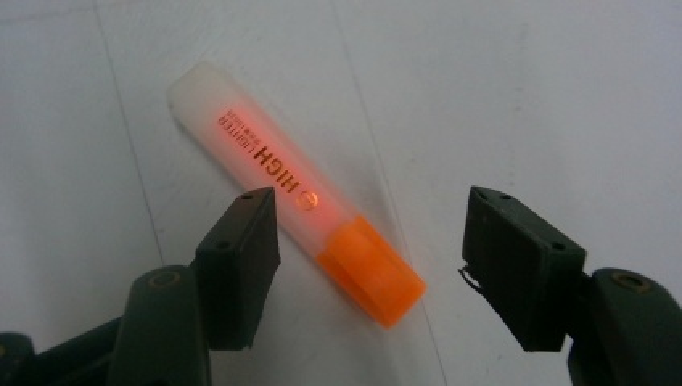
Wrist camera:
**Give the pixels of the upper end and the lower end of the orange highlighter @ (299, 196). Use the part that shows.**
(185, 74) and (408, 310)

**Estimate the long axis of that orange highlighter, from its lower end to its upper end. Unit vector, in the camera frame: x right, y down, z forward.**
x=-0.68, y=-0.73, z=-0.06

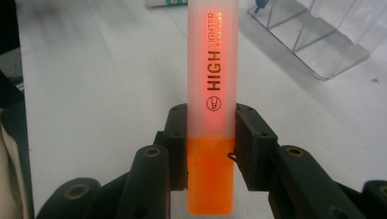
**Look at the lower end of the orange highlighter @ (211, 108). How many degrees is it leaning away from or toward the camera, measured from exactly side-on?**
away from the camera by 3 degrees

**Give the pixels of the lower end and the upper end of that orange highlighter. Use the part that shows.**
(207, 215) and (215, 0)

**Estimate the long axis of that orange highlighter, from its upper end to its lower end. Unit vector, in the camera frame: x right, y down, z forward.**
x=-0.03, y=1.00, z=0.06

